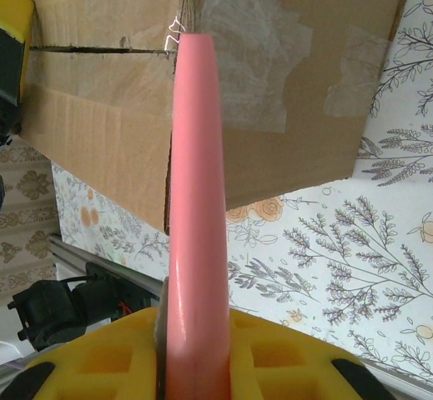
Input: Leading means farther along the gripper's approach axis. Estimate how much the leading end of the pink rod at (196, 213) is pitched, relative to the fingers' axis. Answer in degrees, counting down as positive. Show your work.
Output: Ends: upper (194, 34); lower (198, 399)
Axis, lower to upper (right, down, forward): (-0.02, -0.99, 0.15)
Fingers: (-0.09, -0.42, 0.90)
Result: -56
